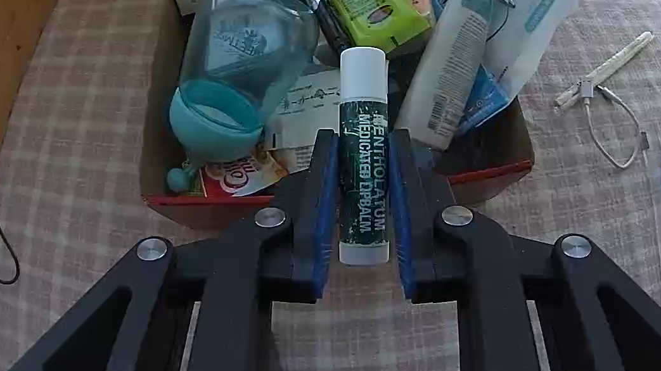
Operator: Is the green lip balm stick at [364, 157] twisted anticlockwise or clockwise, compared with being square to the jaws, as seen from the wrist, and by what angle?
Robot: clockwise by 1 degree
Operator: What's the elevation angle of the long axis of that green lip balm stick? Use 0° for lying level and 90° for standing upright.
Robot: 15 degrees
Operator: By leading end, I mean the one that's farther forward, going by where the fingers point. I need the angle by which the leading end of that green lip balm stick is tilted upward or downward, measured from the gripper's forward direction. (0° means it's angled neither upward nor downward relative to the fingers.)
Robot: up by 52 degrees
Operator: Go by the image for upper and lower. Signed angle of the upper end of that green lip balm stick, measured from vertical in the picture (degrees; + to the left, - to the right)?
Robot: -1
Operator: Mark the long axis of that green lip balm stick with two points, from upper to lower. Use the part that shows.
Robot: [366, 47] and [362, 266]
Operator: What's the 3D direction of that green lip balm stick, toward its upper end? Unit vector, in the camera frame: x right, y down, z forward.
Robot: [0.03, -1.00, 0.01]
